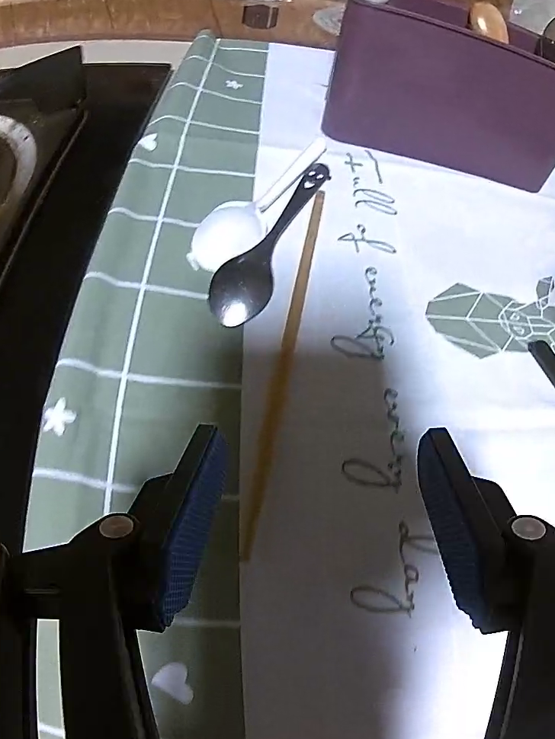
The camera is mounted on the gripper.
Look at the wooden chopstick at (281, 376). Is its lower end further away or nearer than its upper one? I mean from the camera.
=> Nearer.
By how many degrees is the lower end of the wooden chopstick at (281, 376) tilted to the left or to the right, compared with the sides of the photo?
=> Left by 12°.
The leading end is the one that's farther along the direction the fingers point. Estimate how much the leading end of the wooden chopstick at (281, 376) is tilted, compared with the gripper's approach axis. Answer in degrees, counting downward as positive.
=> -36
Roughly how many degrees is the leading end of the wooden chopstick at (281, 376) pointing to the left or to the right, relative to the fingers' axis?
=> Right by 10°.
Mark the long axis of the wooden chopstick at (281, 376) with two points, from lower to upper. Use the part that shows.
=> (244, 561) and (321, 191)
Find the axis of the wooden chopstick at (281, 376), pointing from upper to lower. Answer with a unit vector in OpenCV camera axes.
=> [-0.18, 0.84, -0.51]
